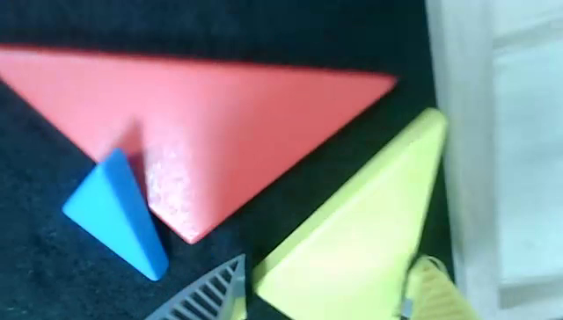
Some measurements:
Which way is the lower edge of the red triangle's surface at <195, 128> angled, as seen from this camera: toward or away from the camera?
away from the camera

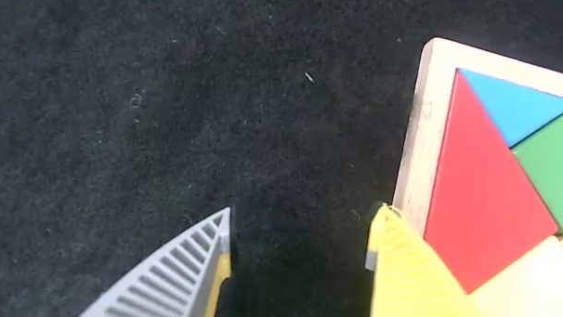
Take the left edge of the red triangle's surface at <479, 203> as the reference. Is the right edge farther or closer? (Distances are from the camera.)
farther

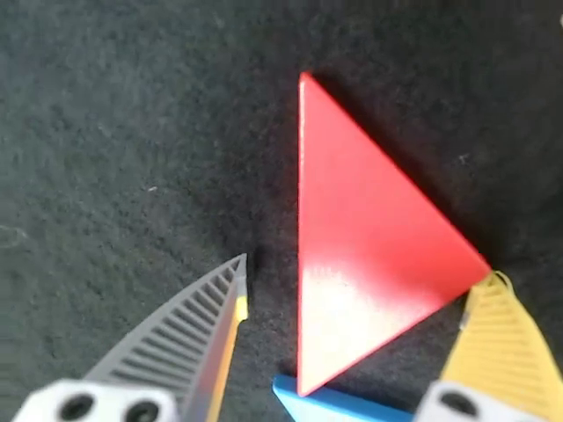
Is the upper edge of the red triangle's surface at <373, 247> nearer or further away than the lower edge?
nearer

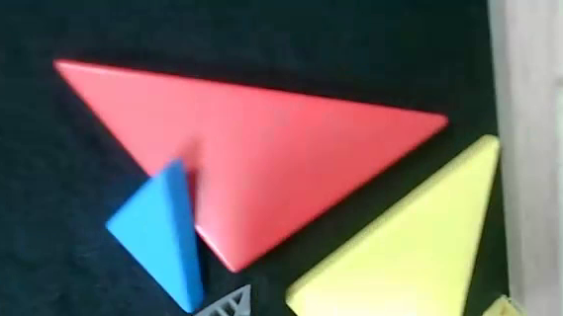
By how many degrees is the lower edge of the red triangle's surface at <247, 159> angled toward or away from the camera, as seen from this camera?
7 degrees away from the camera

